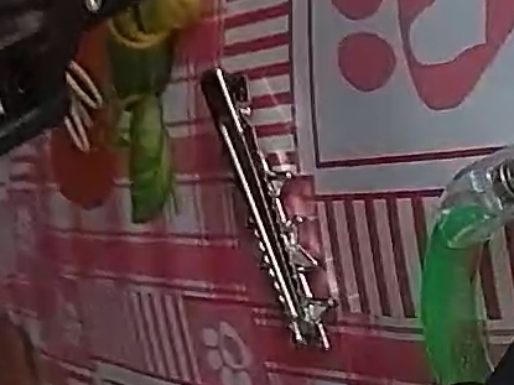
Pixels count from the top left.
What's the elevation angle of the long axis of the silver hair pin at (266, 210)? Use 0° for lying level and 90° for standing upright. 5°
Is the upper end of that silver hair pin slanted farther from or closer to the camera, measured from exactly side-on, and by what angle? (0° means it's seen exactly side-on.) 8° farther from the camera
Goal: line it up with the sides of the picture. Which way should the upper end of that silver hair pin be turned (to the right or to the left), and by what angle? turn it 21° to the right
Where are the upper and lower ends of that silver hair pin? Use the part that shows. (219, 66) and (326, 348)
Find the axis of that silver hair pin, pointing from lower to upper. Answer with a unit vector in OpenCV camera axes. x=-0.36, y=-0.92, z=0.15
